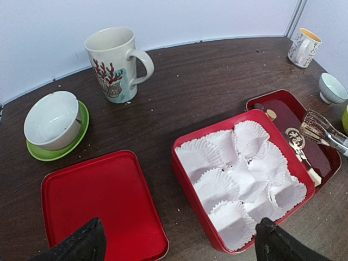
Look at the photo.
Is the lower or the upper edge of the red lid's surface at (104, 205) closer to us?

Lower

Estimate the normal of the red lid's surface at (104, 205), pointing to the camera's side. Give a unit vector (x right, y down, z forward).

(0.03, -0.56, -0.83)

